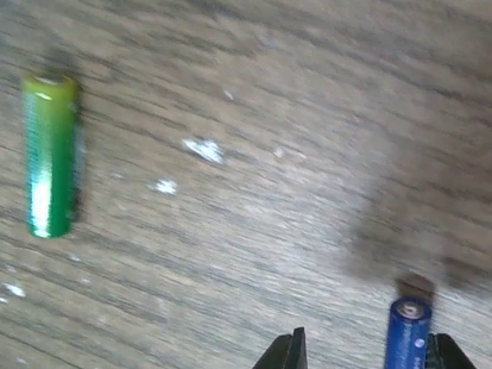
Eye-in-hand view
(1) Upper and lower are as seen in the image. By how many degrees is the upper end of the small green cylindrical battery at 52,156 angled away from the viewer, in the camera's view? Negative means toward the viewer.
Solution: -26
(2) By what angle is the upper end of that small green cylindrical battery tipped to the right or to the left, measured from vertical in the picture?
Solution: 0°
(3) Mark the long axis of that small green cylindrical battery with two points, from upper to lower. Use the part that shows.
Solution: 51,74 and 52,237
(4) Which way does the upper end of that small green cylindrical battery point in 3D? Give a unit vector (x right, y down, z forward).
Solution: (0.16, -0.88, -0.45)
